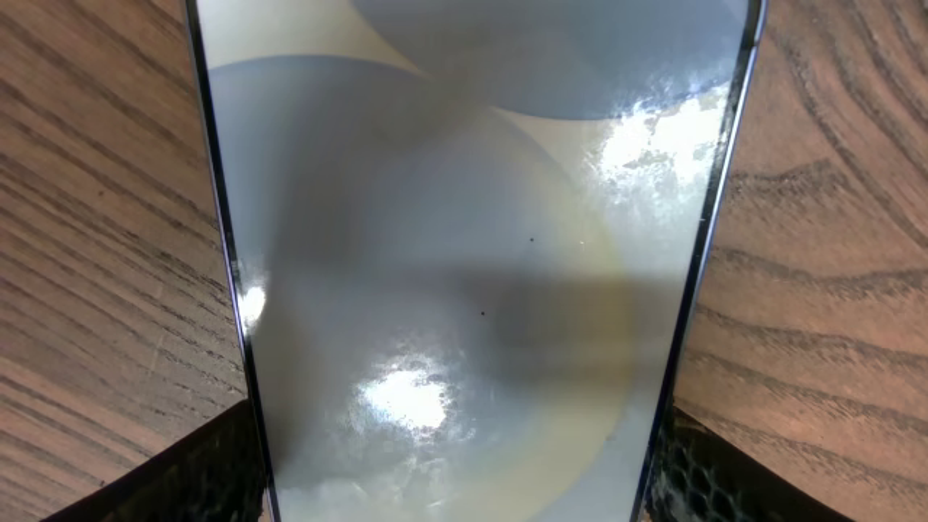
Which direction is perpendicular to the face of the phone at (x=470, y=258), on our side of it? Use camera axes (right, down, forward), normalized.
x=-0.03, y=0.35, z=-0.94
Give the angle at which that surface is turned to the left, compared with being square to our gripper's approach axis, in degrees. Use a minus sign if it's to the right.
1
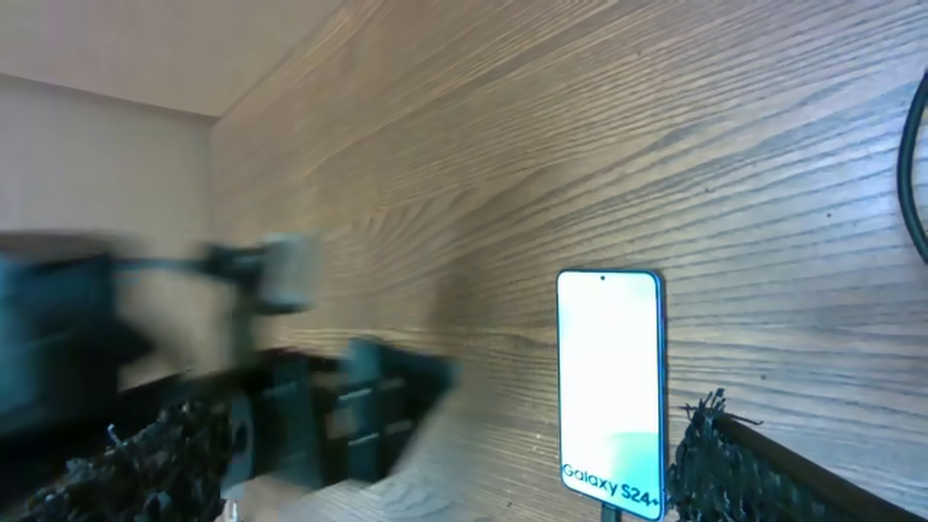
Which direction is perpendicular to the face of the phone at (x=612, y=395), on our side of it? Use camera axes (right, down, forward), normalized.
x=-0.72, y=0.04, z=-0.69
